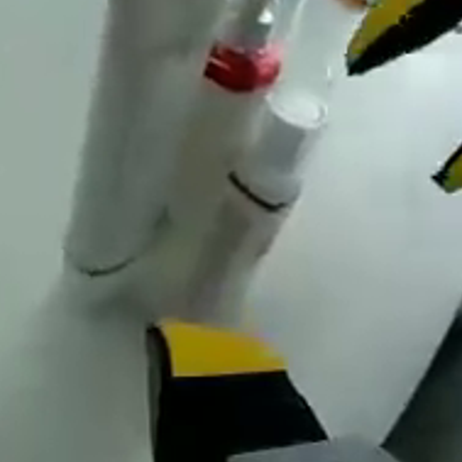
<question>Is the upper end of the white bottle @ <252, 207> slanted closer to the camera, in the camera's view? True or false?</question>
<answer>true</answer>
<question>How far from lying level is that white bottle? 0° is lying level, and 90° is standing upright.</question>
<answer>88°</answer>
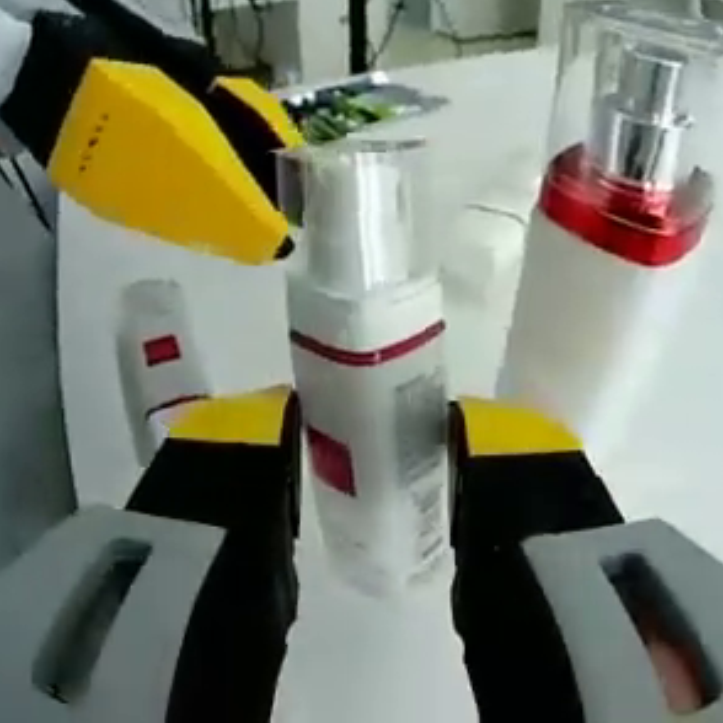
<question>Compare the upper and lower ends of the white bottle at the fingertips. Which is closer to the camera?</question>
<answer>upper</answer>
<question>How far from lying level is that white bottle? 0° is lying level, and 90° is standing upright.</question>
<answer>68°</answer>
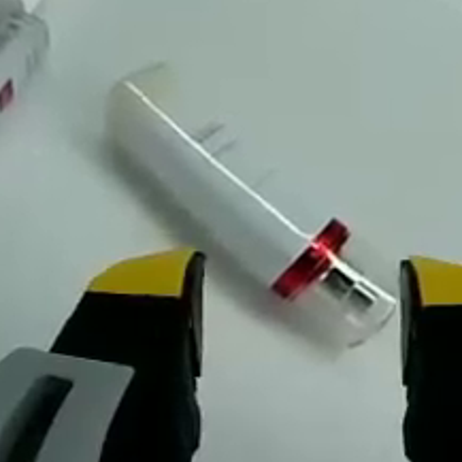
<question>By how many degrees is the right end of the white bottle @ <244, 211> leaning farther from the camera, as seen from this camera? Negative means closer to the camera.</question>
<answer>-9</answer>
